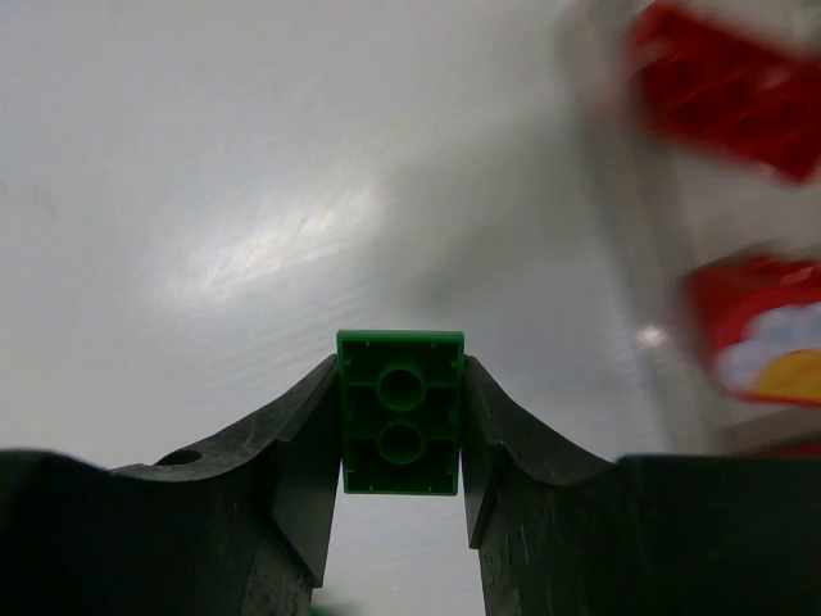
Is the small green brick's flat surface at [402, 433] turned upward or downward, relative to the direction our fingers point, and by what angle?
40 deg upward

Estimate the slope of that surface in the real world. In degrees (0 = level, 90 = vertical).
6 deg

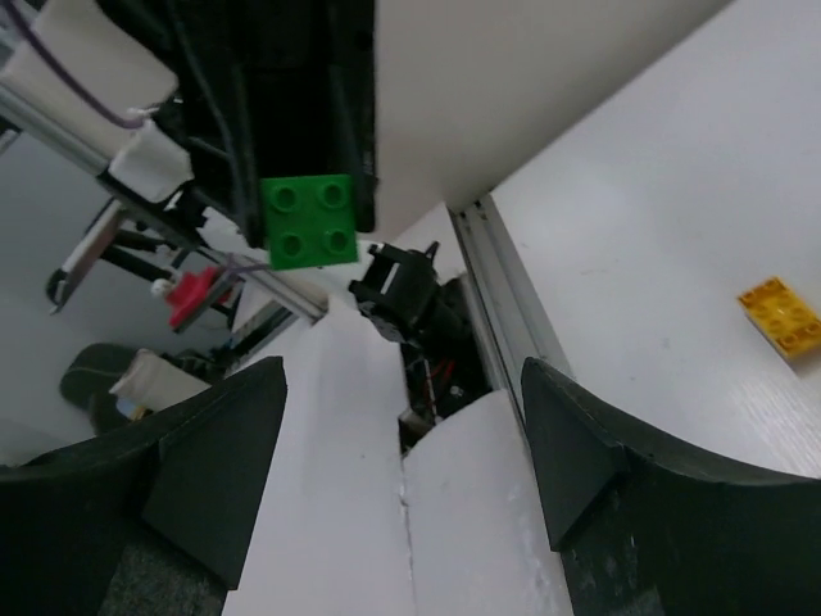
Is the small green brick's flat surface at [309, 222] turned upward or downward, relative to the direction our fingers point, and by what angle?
39 deg upward

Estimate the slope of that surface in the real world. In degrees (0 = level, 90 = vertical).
76 deg

